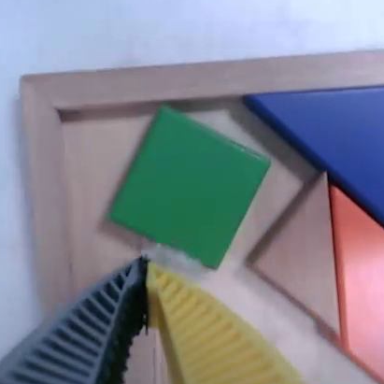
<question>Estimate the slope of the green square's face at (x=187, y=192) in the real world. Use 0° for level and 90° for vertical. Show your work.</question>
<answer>Normal (right, down, forward): [0.05, 0.06, -1.00]
Up: [0.09, 0.03, -1.00]
Result: 3°</answer>
